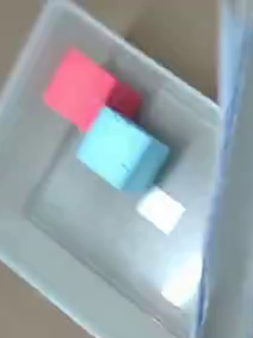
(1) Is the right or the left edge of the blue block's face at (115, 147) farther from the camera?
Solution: left
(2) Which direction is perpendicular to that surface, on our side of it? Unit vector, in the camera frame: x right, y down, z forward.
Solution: (-0.42, -0.13, -0.90)
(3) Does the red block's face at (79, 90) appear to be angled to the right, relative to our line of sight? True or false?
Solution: false
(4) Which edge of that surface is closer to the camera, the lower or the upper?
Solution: lower
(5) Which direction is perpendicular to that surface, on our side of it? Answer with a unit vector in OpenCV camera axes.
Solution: (-0.45, -0.11, -0.89)
